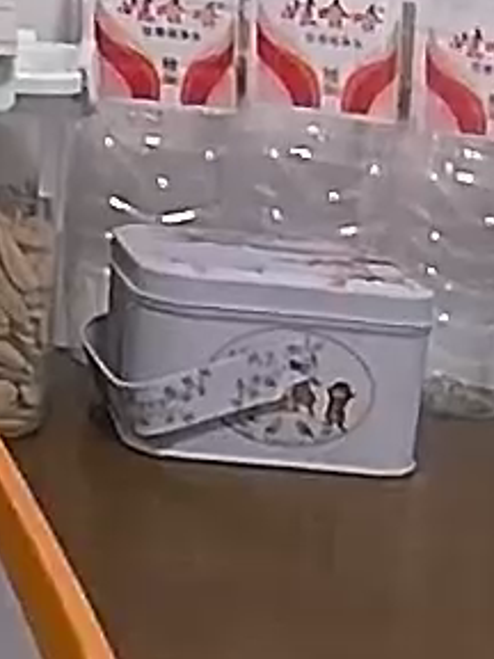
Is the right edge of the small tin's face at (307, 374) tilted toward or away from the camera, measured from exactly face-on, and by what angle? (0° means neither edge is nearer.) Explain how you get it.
Normal (right, down, forward): [0.29, 0.21, -0.93]
Result: away by 19°

